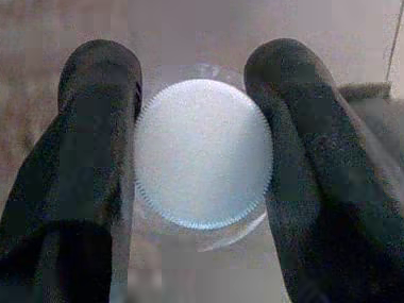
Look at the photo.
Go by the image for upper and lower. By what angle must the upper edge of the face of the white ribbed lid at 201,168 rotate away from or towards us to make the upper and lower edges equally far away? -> Turn it 2 deg away from us
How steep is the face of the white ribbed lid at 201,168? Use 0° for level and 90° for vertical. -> 21 deg
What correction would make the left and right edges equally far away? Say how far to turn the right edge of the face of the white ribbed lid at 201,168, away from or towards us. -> Turn it 1 deg towards us
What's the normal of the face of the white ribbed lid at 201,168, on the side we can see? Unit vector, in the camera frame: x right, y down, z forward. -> x=0.01, y=-0.01, z=-1.00
